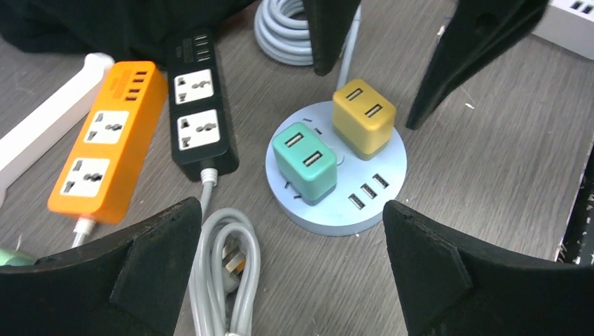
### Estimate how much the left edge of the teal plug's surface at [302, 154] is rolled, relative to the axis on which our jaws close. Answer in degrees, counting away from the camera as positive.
4

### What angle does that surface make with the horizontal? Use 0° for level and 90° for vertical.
2°

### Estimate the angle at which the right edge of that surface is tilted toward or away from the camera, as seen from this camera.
toward by 4°

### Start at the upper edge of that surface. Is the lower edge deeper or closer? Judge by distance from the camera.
closer

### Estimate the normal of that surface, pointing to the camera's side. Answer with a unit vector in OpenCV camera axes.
x=-0.07, y=-0.42, z=-0.90

